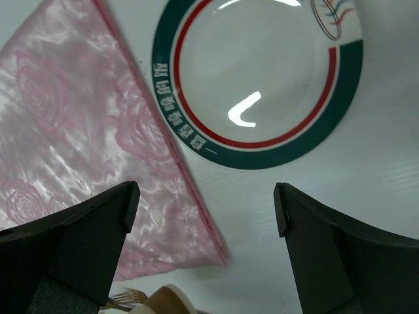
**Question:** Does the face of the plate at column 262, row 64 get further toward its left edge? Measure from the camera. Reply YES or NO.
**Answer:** YES

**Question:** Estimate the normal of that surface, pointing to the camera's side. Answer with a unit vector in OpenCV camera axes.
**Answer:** [-0.38, 0.31, -0.87]

